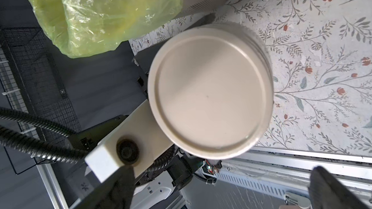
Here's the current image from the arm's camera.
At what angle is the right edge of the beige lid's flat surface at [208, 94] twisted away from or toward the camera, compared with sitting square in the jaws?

toward the camera by 15°

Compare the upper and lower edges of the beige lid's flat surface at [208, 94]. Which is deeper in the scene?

the lower edge

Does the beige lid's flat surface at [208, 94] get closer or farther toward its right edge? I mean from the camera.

closer

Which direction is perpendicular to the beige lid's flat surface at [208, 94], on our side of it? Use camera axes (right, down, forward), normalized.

x=-0.43, y=0.40, z=-0.81

